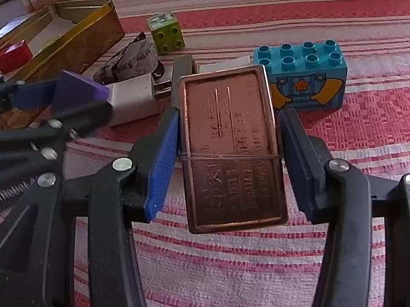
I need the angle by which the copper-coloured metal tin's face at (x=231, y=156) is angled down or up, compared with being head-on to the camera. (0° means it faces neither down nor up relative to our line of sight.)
Up by 11 deg
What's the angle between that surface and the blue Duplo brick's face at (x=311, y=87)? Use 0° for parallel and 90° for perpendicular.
64 deg
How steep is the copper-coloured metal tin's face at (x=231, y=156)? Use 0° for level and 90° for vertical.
22 deg
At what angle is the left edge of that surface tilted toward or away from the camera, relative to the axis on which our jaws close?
Away by 8 deg
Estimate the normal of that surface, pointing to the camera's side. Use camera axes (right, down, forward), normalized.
x=-0.22, y=-0.21, z=-0.95
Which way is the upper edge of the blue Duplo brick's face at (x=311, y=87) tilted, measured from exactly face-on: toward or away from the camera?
Toward
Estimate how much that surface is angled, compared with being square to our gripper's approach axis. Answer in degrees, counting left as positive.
7
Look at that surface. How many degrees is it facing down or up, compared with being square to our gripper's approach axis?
Down by 14 deg
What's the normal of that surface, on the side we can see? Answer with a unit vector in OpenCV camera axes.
x=-0.18, y=0.79, z=-0.59
